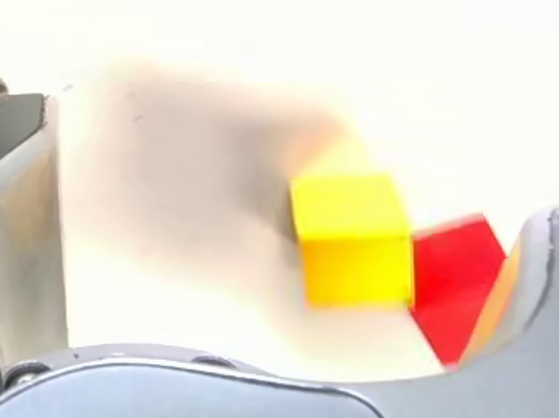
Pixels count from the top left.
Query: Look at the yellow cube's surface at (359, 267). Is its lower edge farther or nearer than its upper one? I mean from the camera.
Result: Farther
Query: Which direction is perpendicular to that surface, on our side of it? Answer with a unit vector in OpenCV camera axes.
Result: x=0.06, y=0.59, z=-0.80
